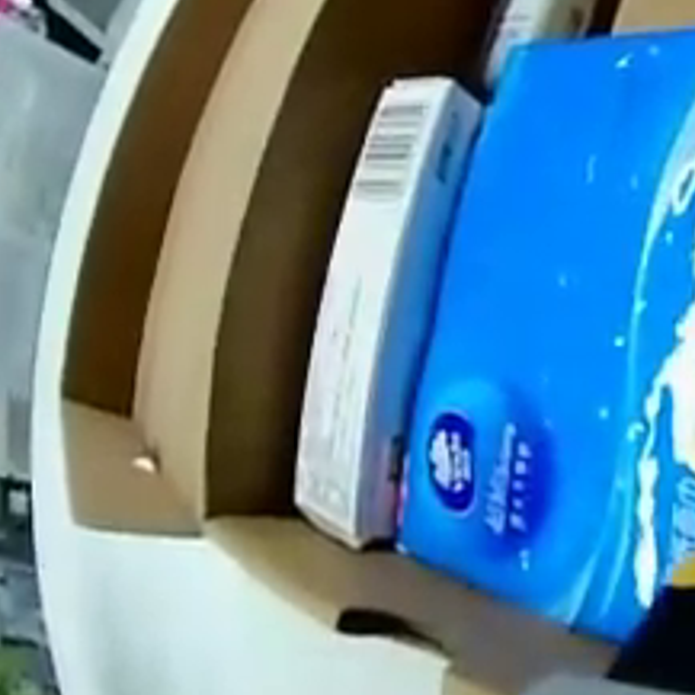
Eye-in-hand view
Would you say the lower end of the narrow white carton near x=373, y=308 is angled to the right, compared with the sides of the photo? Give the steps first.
Ends: lower x=342, y=546; upper x=441, y=76
Result: No.
